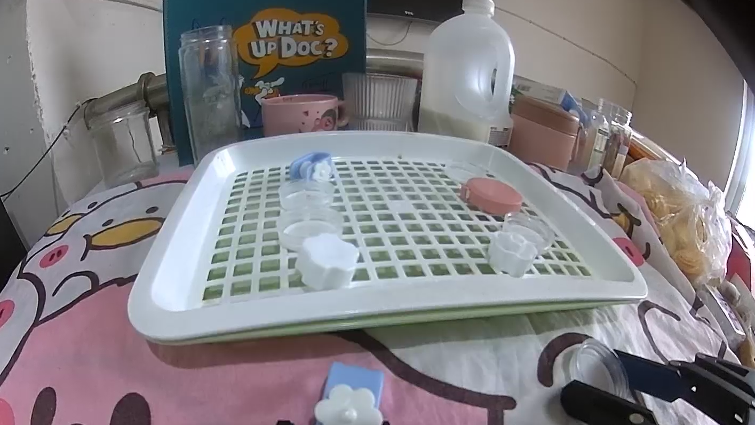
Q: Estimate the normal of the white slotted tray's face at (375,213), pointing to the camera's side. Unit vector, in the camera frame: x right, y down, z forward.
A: (0.08, -0.88, -0.48)
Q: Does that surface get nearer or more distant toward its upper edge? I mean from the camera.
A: More distant.
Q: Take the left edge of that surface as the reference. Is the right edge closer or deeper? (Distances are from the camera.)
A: Deeper.
